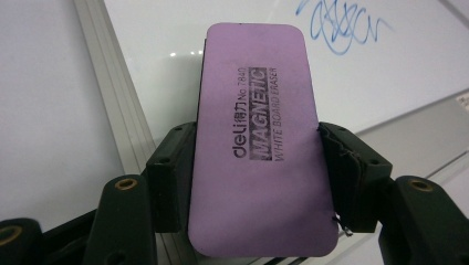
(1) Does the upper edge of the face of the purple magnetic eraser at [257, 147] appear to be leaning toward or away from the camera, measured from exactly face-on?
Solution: away
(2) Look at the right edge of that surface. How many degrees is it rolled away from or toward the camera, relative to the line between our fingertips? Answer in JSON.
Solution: {"direction": "away", "degrees": 2}
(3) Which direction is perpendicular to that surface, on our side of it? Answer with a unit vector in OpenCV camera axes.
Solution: (0.04, -0.39, -0.92)
